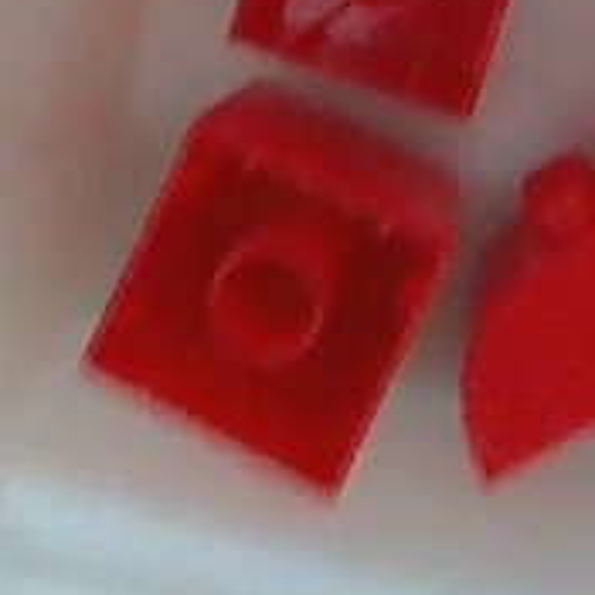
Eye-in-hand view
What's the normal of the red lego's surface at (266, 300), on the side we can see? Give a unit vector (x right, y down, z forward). (-0.12, 0.30, -0.95)
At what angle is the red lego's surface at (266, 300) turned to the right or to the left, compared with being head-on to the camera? 9 degrees left.
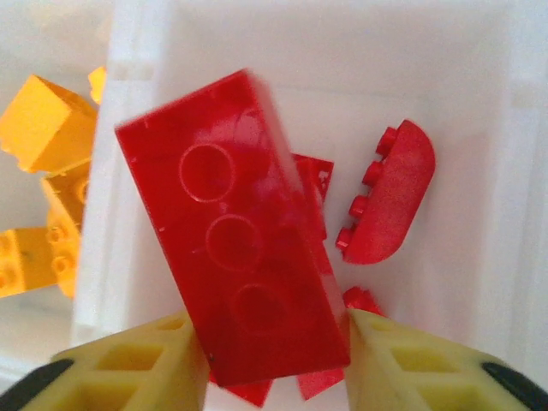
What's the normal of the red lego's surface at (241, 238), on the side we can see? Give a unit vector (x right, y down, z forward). (-0.13, 0.21, -0.97)
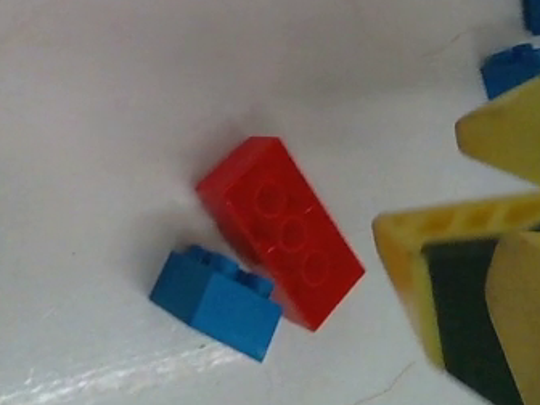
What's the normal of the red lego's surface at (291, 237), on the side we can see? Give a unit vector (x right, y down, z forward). (0.56, 0.11, -0.82)
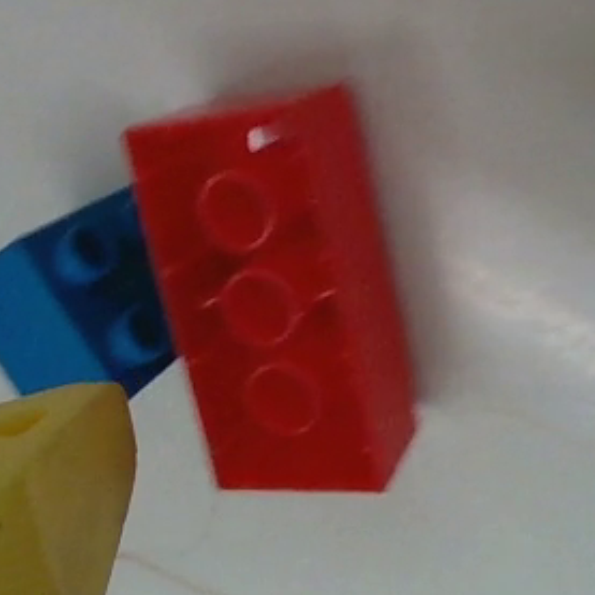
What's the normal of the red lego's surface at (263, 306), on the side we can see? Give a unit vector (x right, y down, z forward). (-0.42, 0.39, -0.82)
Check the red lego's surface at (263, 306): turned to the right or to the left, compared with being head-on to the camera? Left.
